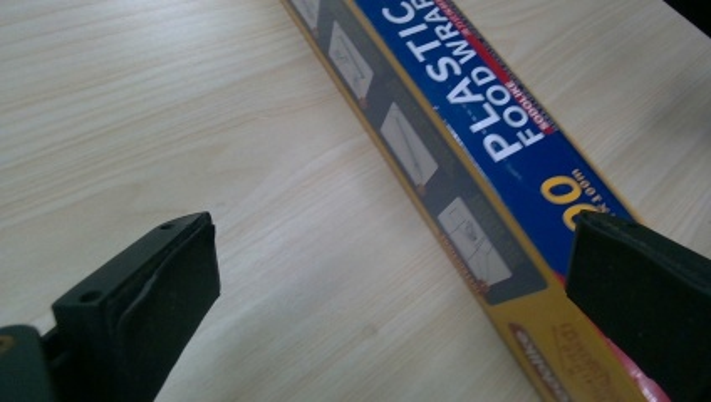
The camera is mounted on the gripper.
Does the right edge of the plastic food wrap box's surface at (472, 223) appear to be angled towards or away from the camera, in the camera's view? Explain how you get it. Normal (right, down, forward): x=-0.85, y=0.39, z=-0.35
Result: Towards the camera
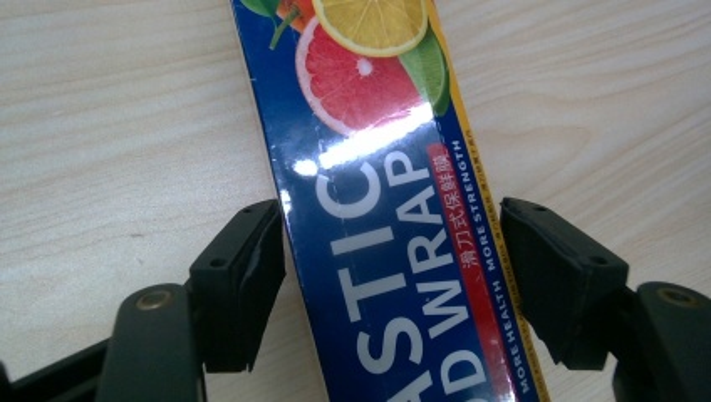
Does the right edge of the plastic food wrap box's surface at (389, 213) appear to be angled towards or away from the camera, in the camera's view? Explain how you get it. Normal (right, down, forward): x=0.14, y=-0.12, z=-0.98
Result: Away from the camera
